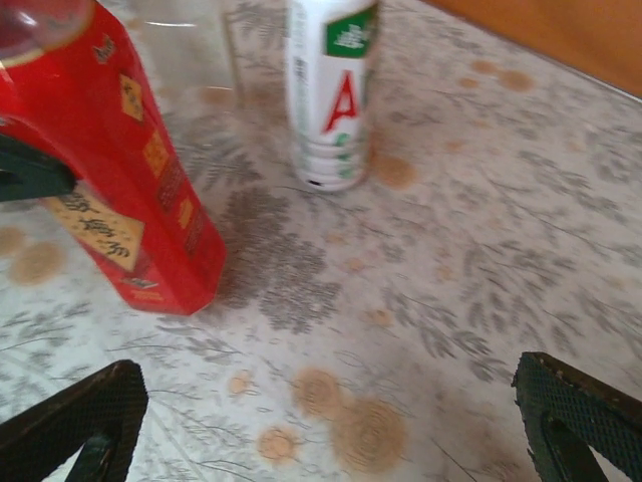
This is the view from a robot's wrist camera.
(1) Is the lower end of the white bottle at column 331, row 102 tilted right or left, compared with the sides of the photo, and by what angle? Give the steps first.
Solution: Ends: lower column 330, row 190; upper column 331, row 0
Result: 0°
